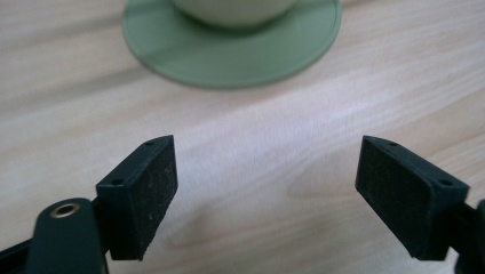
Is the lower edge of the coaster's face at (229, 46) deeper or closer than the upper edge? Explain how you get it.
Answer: Normal (right, down, forward): [-0.03, -0.46, -0.89]
Result: closer
